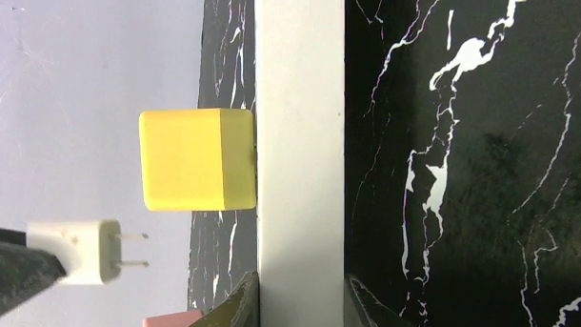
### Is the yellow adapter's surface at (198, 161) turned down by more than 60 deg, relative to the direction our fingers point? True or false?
False.

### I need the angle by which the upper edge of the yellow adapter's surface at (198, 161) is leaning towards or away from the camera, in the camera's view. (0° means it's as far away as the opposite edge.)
5 deg away from the camera.

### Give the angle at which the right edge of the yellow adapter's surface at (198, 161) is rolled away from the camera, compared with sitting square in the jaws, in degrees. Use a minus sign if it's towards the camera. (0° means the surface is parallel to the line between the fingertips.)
4

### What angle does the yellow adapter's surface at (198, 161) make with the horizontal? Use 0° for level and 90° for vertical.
64 deg.

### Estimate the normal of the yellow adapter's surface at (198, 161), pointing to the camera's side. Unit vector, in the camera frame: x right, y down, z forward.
[0.01, -0.09, -1.00]

